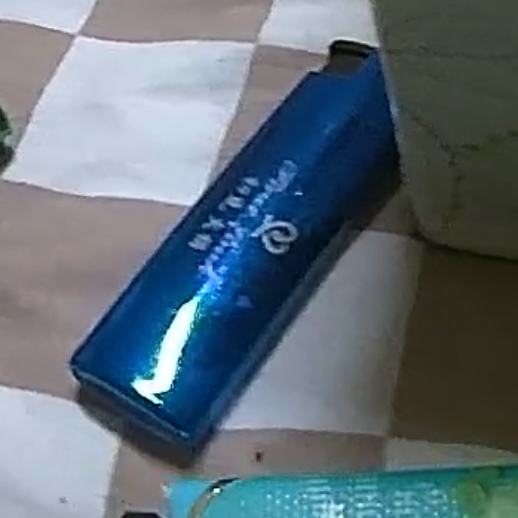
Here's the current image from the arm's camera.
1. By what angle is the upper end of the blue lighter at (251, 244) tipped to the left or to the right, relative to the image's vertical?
Right by 37°.
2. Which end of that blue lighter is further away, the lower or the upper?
Upper.
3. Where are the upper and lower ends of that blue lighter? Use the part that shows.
(391, 65) and (118, 428)
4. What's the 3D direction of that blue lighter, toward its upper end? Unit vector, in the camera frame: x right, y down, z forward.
x=0.55, y=-0.73, z=0.41
